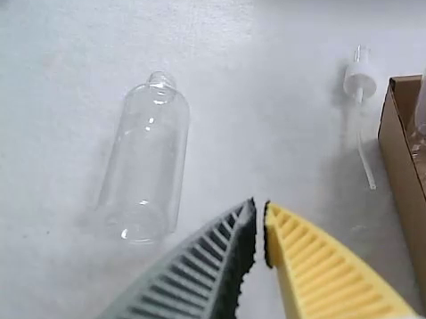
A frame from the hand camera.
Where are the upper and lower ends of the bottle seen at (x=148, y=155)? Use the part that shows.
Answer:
(x=161, y=72) and (x=133, y=242)
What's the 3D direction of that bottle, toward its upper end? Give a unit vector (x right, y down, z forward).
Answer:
x=0.01, y=-0.79, z=0.62
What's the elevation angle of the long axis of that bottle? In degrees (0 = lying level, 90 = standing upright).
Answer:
0°
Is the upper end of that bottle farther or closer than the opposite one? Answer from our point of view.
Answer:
farther
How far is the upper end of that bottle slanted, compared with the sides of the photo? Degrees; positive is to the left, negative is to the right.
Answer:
-9
